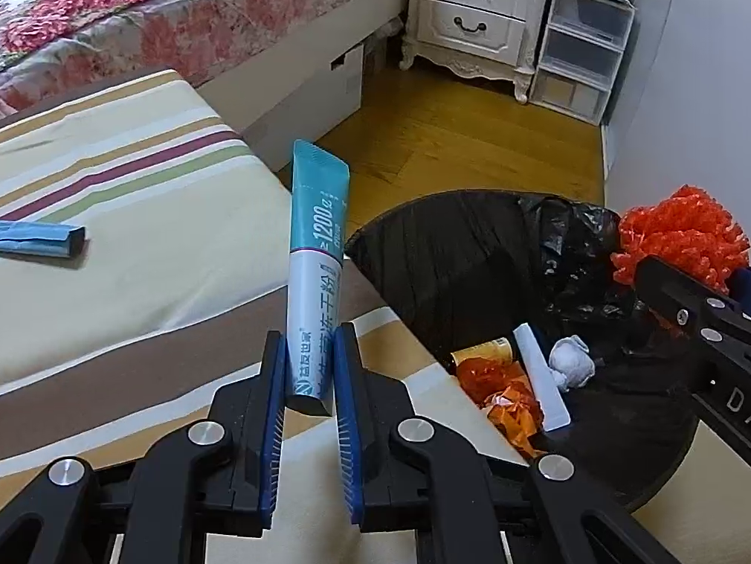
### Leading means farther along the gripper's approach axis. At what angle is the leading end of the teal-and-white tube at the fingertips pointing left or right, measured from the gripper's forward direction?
4° right

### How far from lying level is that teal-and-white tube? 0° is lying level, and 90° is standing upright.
4°

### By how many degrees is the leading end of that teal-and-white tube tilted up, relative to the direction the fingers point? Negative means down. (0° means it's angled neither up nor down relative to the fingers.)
34

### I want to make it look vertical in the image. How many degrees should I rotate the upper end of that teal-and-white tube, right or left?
Turn it 3° left

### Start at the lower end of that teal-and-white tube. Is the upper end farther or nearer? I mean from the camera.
Farther

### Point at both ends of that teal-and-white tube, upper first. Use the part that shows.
(x=323, y=141) and (x=306, y=414)

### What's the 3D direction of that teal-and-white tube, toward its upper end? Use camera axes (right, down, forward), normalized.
(-0.03, -0.82, 0.57)

